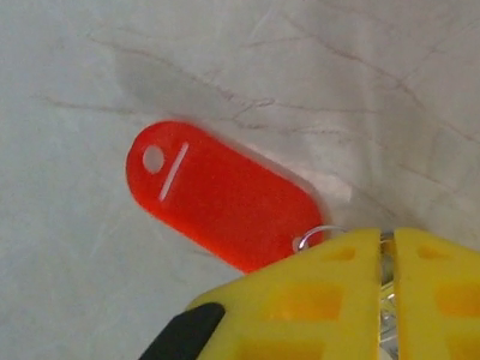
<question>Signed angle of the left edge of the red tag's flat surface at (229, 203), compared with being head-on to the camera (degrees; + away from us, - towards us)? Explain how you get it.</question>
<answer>Normal (right, down, forward): x=-0.45, y=0.20, z=-0.87
Result: 28</answer>
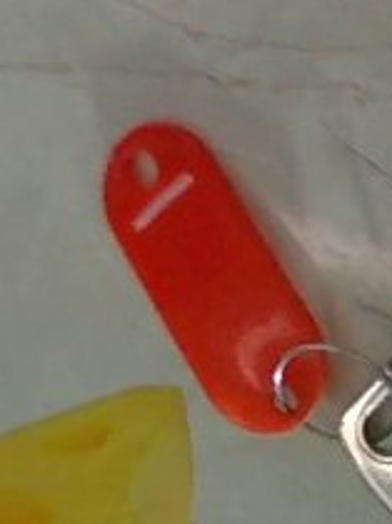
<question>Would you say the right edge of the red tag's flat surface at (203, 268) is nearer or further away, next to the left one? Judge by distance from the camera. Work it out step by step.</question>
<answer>Normal (right, down, forward): x=-0.58, y=0.16, z=-0.80
Result: nearer</answer>
